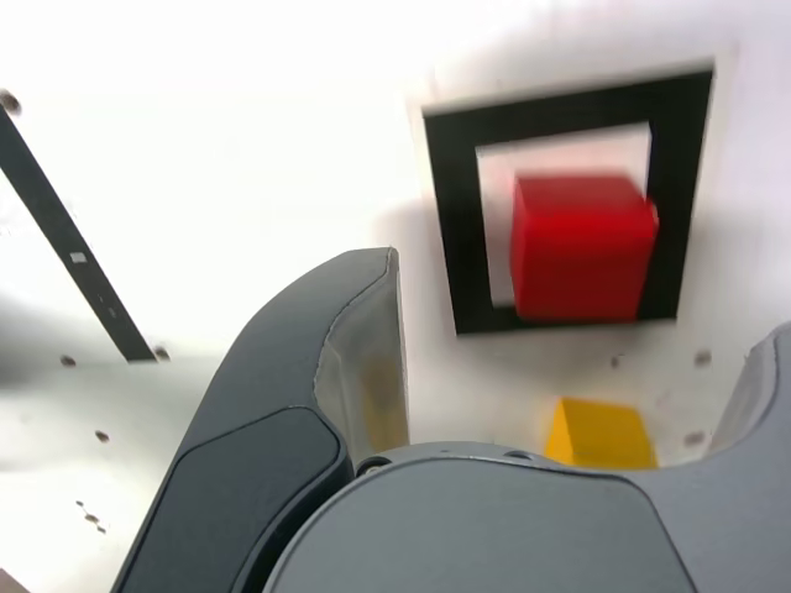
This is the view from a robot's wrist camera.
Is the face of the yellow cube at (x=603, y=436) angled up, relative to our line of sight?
yes
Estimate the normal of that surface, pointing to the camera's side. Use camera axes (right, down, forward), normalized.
x=0.04, y=-0.80, z=-0.60
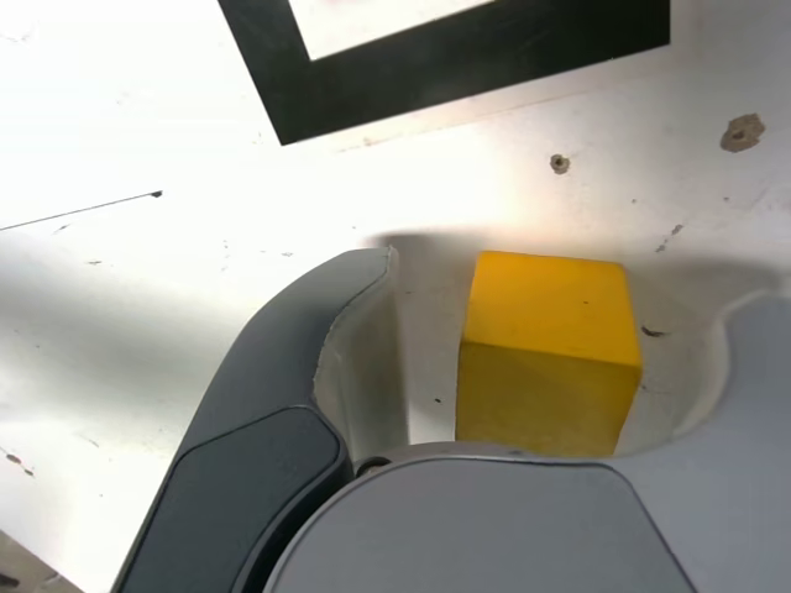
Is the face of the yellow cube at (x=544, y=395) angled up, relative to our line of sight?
no
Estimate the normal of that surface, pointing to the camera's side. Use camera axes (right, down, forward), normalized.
x=-0.27, y=0.50, z=-0.82
